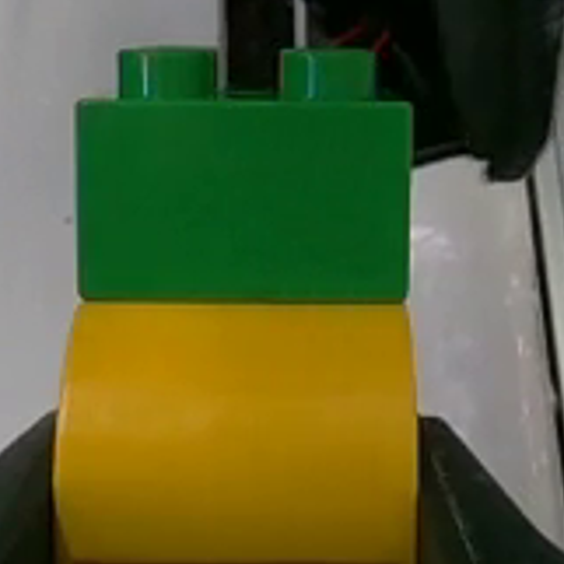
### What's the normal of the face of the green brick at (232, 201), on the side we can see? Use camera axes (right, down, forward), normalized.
x=0.02, y=0.17, z=-0.98

